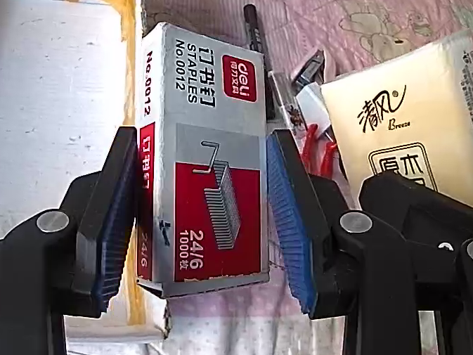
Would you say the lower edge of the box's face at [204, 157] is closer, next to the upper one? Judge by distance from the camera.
yes
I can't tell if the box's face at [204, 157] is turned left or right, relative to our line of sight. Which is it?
right
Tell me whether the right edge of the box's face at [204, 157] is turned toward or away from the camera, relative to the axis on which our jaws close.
away from the camera
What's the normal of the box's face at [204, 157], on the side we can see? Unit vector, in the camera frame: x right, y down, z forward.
(0.64, -0.09, -0.76)
